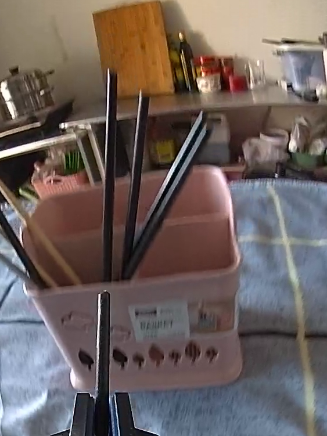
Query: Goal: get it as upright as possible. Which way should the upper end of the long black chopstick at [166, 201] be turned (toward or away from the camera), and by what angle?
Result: Turn it 5 degrees away from the camera
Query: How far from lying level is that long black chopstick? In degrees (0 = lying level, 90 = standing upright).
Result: 55 degrees
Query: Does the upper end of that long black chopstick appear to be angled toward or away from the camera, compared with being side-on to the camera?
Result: Toward the camera
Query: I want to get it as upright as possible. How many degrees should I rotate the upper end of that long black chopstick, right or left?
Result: Turn it 35 degrees left
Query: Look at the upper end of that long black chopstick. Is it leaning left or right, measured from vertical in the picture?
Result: Right
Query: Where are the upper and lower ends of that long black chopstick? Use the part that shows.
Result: [207, 124] and [124, 279]
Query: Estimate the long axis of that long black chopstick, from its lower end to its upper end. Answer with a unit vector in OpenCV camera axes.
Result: (0.43, -0.79, -0.44)
